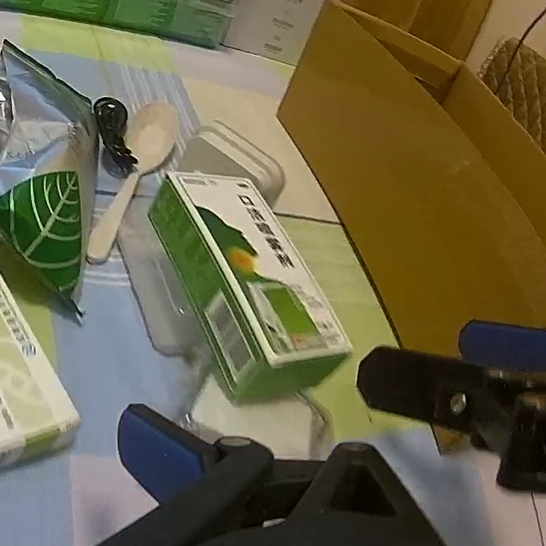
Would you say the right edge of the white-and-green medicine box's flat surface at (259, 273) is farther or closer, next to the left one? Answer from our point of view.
farther
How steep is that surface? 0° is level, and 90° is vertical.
2°
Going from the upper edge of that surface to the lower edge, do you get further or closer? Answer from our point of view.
closer
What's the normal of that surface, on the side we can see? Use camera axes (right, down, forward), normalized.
x=0.50, y=-0.66, z=-0.56
